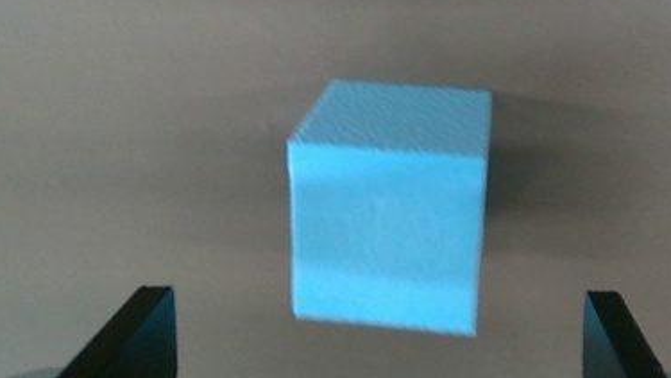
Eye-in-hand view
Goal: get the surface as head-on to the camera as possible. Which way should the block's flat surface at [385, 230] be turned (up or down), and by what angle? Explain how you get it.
Normal (right, down, forward): (-0.23, 0.42, -0.88)
Result: Turn it 28° up.
